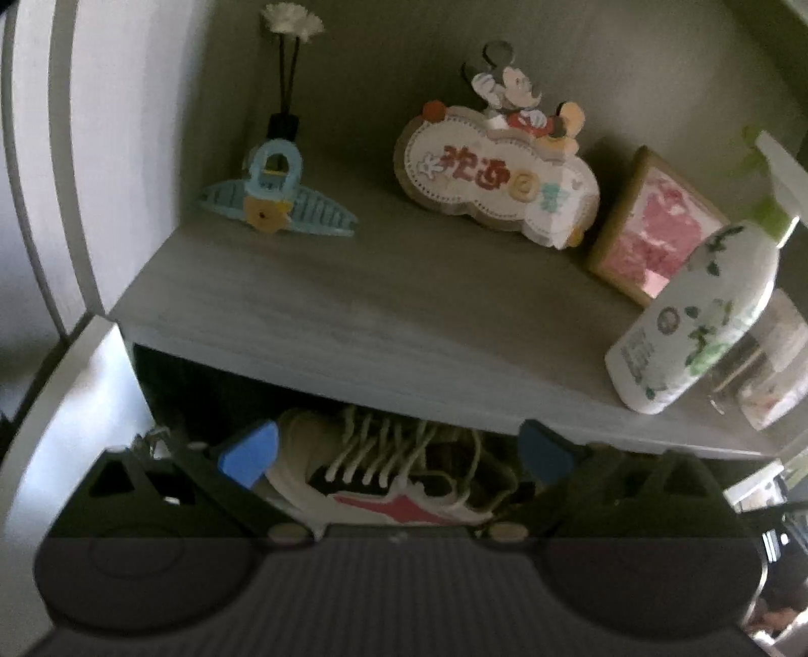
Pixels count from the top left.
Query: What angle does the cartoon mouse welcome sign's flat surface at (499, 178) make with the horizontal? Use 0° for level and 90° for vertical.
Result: 75°
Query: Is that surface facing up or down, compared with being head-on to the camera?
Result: down
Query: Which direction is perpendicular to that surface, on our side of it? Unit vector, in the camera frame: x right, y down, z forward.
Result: (-0.02, 0.51, -0.86)
